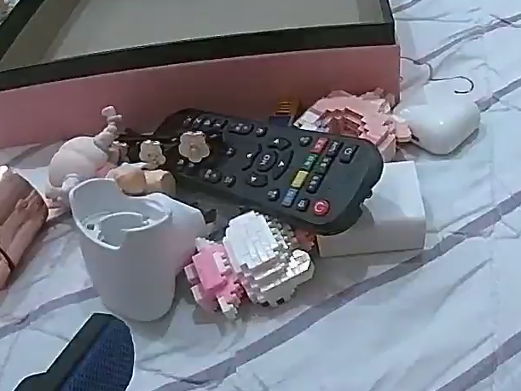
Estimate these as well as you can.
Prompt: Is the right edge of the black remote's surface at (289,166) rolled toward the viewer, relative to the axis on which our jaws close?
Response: Yes.

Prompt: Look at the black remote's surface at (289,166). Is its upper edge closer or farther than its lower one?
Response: Farther.

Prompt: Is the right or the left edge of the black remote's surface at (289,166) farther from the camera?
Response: Left.

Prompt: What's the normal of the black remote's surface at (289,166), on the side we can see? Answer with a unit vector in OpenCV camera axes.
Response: [-0.50, -0.52, -0.69]

